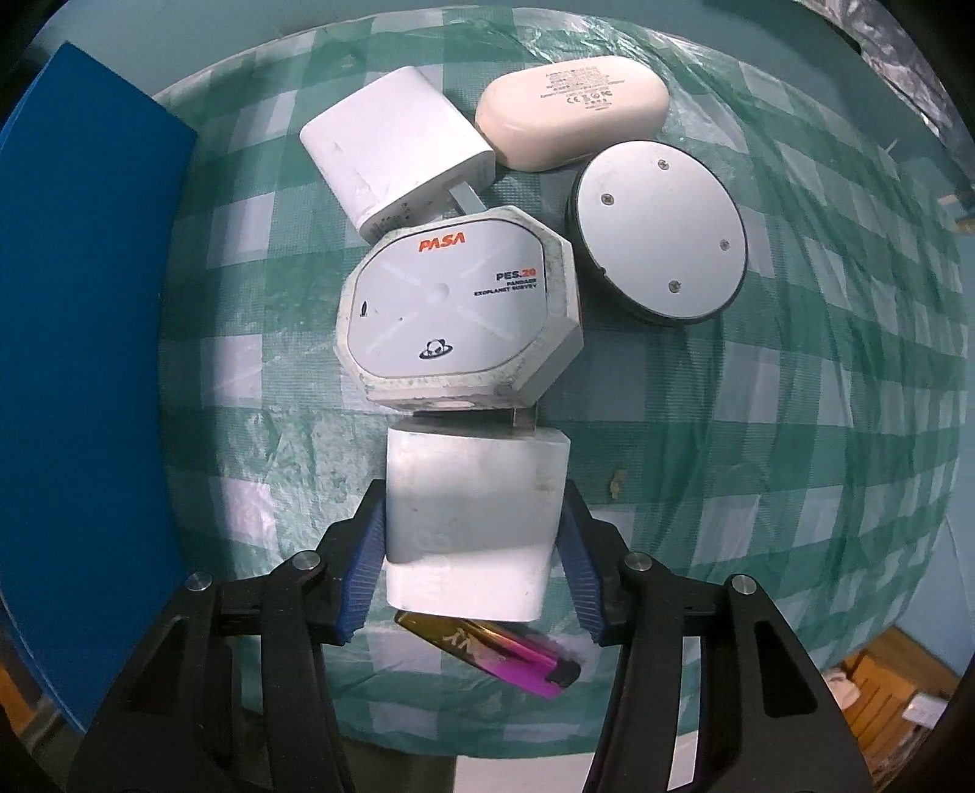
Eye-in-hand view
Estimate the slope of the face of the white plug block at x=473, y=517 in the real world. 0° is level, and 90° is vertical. 2 deg
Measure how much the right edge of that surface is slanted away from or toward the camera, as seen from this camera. toward the camera by 5 deg
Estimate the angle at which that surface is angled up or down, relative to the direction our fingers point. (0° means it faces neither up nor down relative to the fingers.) up by 12 deg
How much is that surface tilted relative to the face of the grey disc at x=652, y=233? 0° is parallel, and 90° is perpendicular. 2 deg
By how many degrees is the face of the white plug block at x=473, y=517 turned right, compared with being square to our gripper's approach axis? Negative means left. -5
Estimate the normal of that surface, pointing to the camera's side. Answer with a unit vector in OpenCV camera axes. [-0.05, 0.06, -1.00]
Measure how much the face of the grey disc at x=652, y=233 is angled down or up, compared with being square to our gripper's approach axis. up by 11 deg
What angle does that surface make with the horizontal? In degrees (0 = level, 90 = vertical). 0 deg
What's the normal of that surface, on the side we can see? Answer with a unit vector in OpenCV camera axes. [-0.01, 0.08, -1.00]
